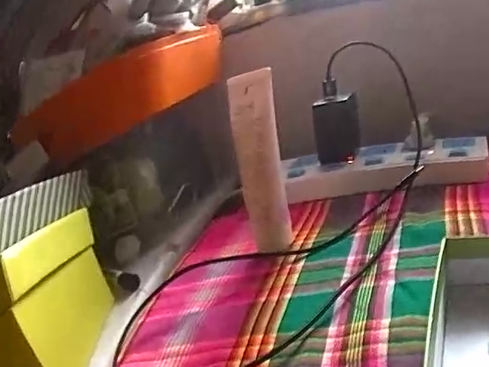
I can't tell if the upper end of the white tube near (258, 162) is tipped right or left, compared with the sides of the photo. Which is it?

left

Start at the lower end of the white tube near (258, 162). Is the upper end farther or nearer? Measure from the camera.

nearer

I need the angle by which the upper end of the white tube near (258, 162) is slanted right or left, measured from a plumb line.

3° right

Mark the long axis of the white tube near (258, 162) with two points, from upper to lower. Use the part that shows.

(249, 71) and (277, 252)

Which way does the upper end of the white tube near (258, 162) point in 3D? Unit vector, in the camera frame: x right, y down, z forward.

[-0.25, -0.94, -0.21]

